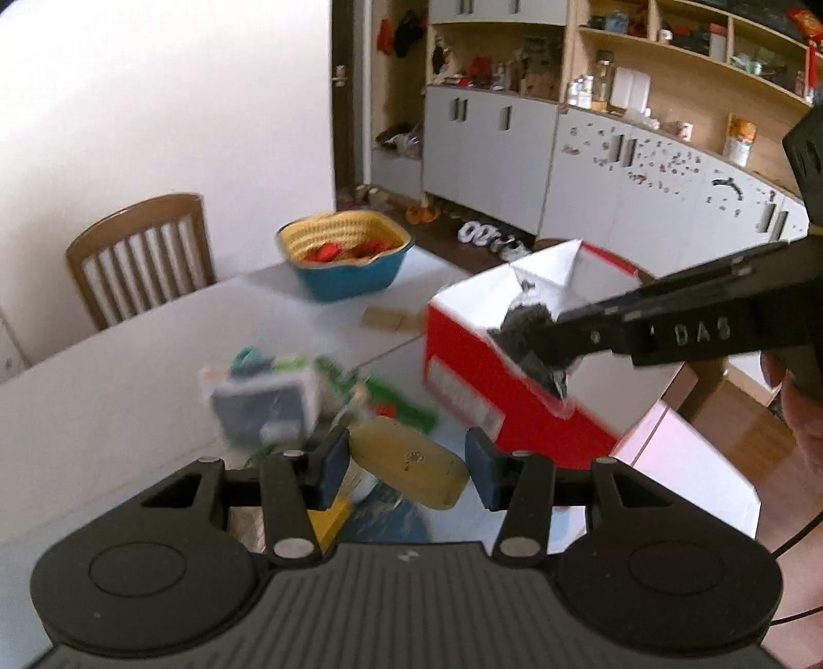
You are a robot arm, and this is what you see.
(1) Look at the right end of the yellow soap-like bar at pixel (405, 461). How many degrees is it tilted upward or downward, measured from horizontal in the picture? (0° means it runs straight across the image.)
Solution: 33° down
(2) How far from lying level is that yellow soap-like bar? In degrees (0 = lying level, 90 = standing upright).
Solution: 4°
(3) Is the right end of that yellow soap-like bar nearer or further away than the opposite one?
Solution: Nearer
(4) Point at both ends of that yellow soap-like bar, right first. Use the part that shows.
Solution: (460, 495) and (350, 425)
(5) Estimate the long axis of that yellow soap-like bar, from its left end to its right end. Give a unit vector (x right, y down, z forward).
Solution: x=0.82, y=0.43, z=-0.37
